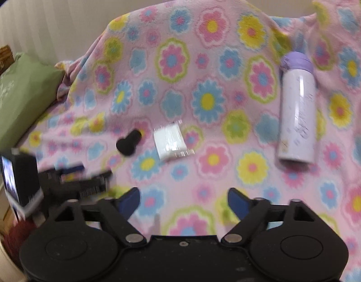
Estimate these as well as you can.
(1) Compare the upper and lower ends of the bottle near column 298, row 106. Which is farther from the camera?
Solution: upper
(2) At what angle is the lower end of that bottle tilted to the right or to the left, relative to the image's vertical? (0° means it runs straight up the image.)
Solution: 1 deg left
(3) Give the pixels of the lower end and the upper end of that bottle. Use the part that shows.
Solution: column 292, row 161 and column 295, row 51
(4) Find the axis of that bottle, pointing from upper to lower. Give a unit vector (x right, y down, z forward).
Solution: (-0.21, 0.97, -0.08)
